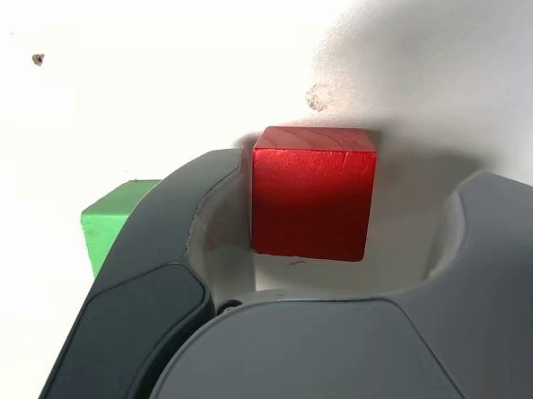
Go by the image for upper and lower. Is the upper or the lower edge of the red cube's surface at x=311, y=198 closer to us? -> upper
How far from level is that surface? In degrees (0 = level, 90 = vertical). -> 3°
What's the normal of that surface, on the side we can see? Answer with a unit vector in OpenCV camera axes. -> x=-0.11, y=0.34, z=-0.93
